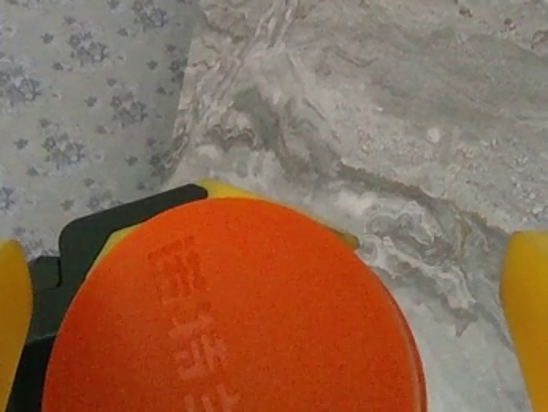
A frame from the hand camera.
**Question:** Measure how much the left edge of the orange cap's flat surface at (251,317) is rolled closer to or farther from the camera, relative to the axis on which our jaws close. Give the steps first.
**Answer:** Normal (right, down, forward): x=-0.13, y=-0.25, z=-0.96
Line between the fingertips: x=1.00, y=-0.02, z=0.01
Result: farther by 8 degrees

